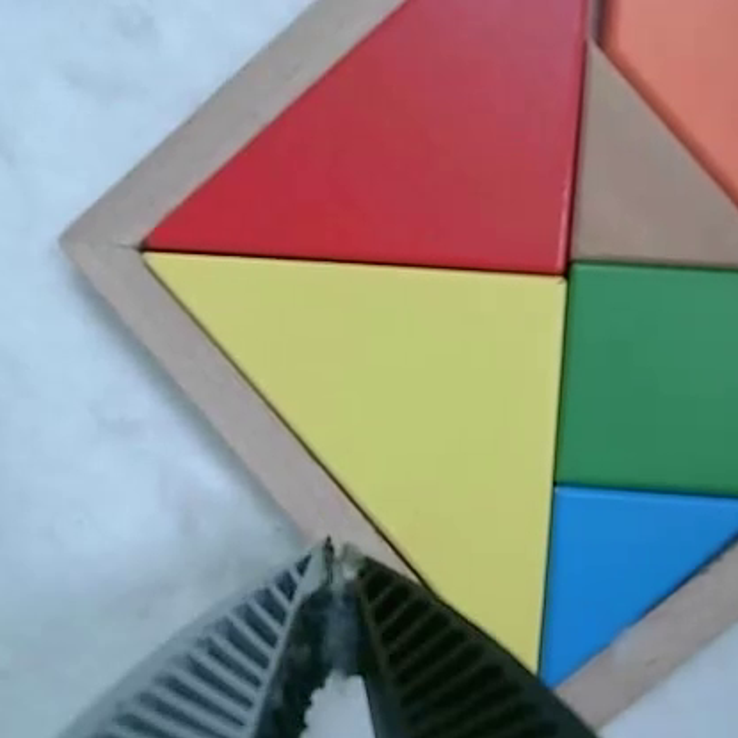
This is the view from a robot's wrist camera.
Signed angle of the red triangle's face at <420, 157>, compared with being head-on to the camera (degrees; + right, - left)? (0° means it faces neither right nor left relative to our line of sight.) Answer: 0
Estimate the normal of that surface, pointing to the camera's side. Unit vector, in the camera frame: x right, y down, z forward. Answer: (-0.07, -0.02, -1.00)
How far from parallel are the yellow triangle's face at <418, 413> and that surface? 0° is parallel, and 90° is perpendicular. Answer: 2°
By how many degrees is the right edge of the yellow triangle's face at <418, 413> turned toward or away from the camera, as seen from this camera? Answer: 0°
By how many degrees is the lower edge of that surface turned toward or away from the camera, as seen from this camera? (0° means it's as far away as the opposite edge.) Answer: 4° away
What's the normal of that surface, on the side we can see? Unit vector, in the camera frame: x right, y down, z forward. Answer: (-0.07, 0.01, -1.00)
